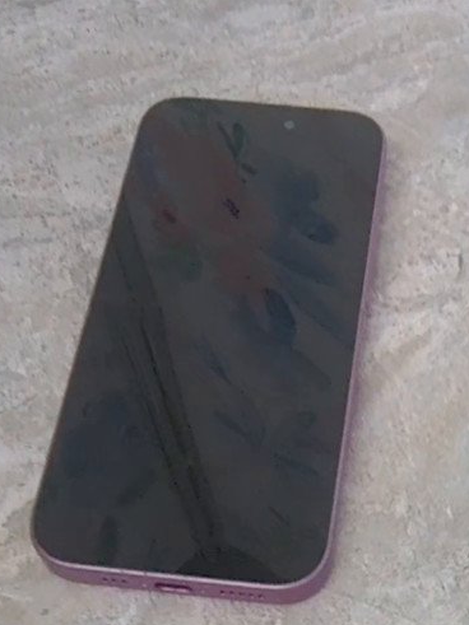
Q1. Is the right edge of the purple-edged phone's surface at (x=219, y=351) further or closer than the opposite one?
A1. Closer

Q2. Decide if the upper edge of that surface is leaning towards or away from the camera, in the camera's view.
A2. Away

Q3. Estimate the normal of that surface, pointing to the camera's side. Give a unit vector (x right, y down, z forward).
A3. x=-0.13, y=-0.71, z=-0.69

